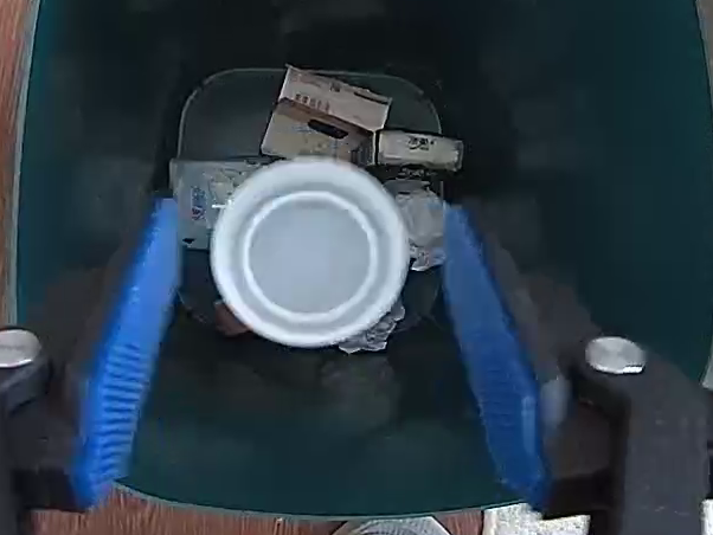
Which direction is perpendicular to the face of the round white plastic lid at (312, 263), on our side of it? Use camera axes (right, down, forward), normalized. x=0.16, y=-0.03, z=-0.99
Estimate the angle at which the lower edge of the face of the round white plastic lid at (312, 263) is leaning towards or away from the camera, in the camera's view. towards by 2 degrees
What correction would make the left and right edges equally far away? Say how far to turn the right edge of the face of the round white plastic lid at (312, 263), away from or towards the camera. turn it towards the camera by 6 degrees
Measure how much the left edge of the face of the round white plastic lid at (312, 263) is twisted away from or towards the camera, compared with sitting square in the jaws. towards by 4 degrees
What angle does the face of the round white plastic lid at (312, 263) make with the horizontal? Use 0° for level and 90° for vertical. 4 degrees
